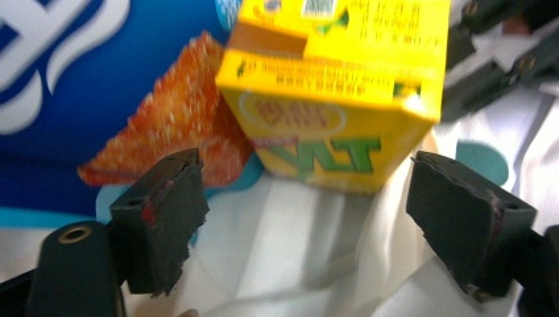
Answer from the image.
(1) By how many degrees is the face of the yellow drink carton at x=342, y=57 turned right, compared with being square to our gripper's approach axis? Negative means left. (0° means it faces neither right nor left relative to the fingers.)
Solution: -10
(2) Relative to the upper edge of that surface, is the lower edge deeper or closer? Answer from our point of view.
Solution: Closer
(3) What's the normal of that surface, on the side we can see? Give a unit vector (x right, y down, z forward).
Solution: (-0.15, -0.26, -0.95)
